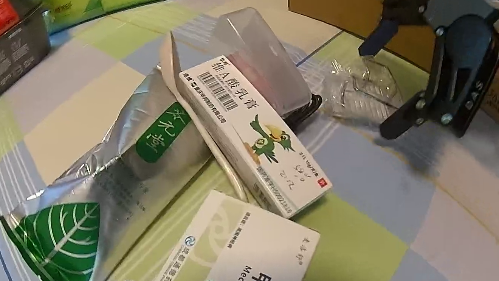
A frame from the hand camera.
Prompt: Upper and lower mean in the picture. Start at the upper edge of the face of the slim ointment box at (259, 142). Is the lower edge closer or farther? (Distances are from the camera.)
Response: closer

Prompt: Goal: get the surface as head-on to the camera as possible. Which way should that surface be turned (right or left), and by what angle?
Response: turn it 9 degrees left

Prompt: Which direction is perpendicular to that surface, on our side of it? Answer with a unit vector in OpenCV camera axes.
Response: x=0.11, y=-0.48, z=-0.87

